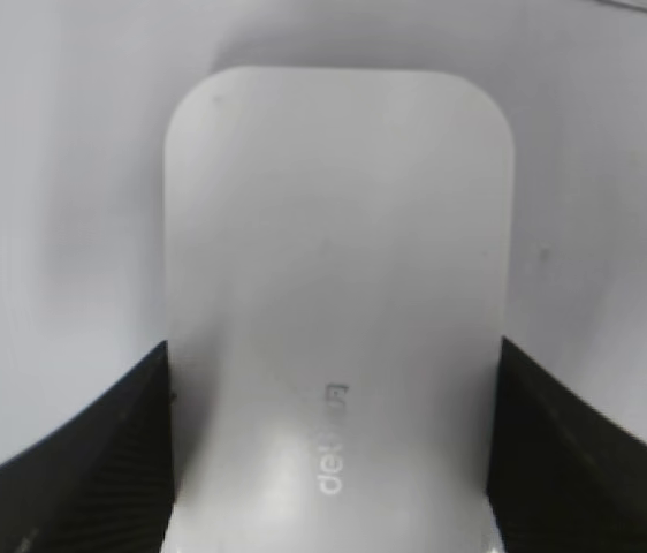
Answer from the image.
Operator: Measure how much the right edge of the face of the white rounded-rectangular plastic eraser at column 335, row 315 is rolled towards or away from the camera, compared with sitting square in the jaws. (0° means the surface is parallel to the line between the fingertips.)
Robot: 2 degrees towards
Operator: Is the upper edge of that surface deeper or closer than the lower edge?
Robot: closer
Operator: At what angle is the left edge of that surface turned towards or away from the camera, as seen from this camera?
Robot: 1 degree away
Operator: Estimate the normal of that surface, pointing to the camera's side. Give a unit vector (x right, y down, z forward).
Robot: (-0.03, 0.18, -0.98)
